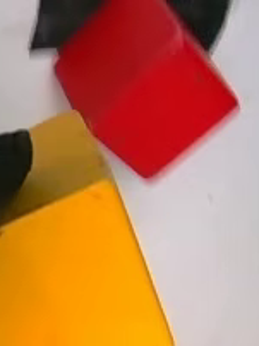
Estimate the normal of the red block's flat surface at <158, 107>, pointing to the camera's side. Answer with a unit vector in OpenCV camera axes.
[0.34, 0.63, -0.70]

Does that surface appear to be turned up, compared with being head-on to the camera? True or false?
False

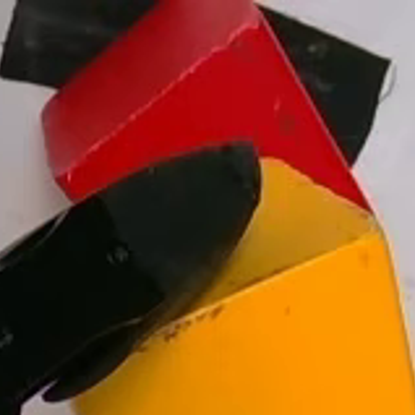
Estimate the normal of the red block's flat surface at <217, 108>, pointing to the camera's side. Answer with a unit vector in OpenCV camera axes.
[0.18, 0.31, -0.93]

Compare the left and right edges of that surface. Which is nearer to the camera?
Left

